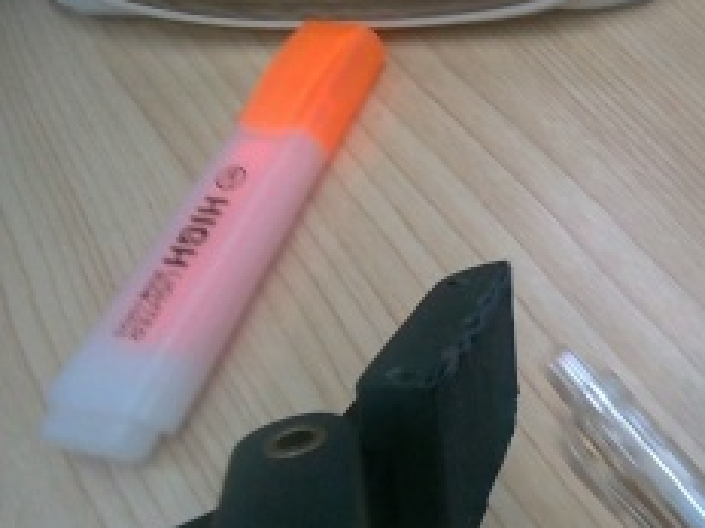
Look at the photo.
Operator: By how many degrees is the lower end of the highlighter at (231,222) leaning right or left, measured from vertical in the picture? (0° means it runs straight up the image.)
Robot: left by 33 degrees
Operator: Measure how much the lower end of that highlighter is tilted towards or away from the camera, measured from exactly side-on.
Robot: towards by 22 degrees
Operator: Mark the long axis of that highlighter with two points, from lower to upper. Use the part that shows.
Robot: (81,453) and (360,24)
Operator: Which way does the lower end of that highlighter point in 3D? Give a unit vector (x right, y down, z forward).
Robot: [-0.40, 0.84, -0.36]
